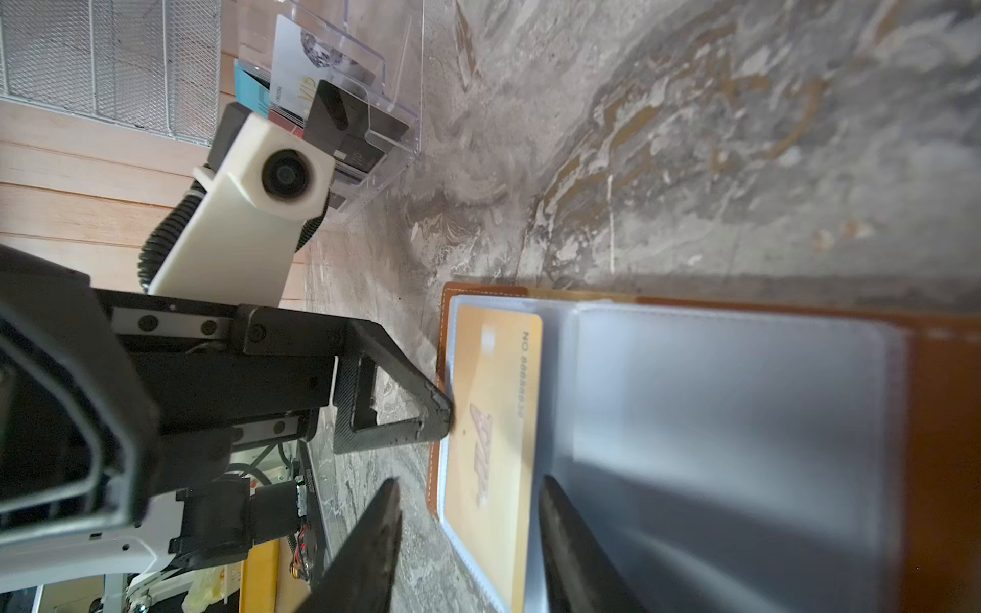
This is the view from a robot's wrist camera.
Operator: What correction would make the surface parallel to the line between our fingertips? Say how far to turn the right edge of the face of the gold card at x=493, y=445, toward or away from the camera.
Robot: turn it away from the camera by 59°
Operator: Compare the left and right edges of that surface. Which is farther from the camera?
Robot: the left edge
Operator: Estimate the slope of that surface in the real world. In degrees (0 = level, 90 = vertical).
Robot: 1°
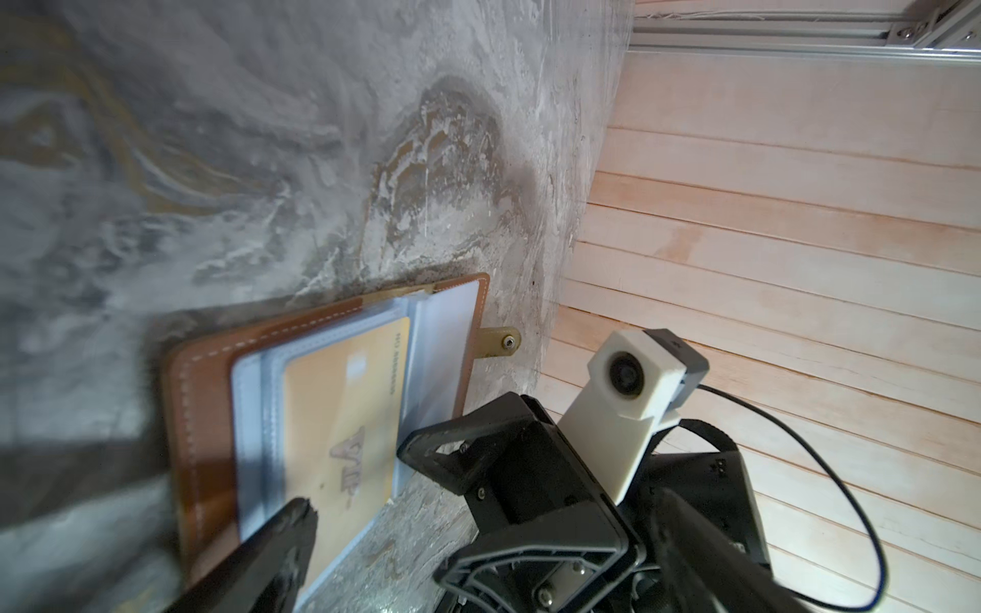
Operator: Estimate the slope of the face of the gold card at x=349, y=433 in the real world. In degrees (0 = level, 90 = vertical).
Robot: 1°
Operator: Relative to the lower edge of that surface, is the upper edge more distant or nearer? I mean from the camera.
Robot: nearer
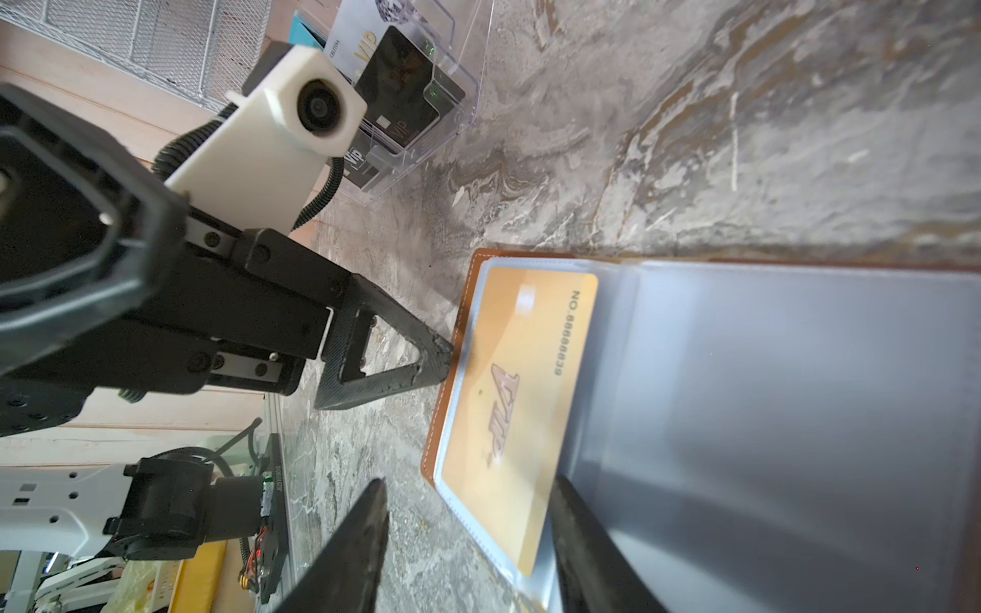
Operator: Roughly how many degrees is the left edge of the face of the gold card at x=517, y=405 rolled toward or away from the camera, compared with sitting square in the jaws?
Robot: away from the camera by 54°
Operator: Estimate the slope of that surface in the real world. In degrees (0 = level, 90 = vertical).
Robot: 0°
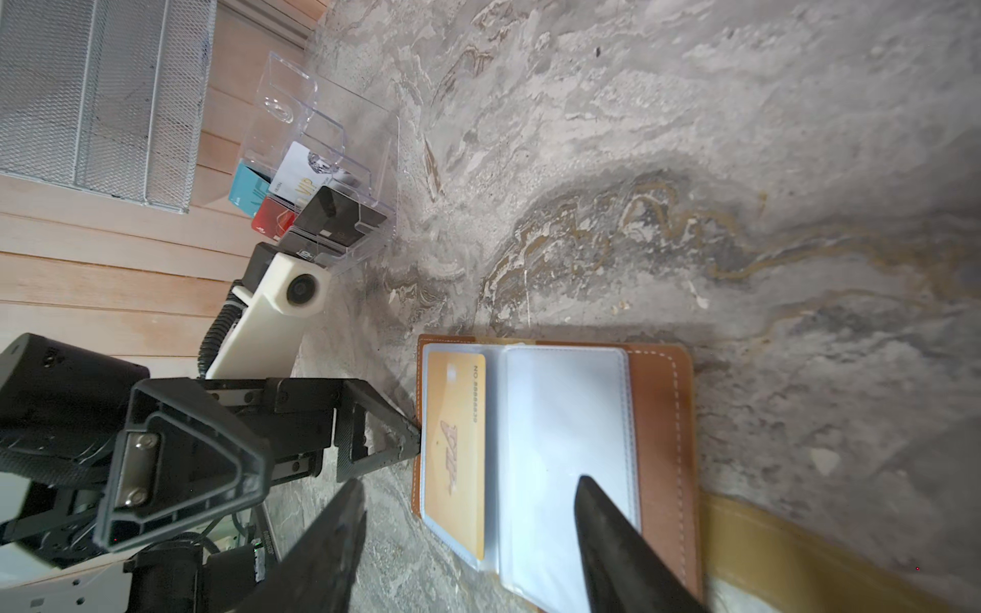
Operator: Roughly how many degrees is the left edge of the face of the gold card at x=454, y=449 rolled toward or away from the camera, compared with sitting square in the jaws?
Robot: away from the camera by 53°
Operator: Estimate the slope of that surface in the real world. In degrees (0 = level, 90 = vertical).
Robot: 3°
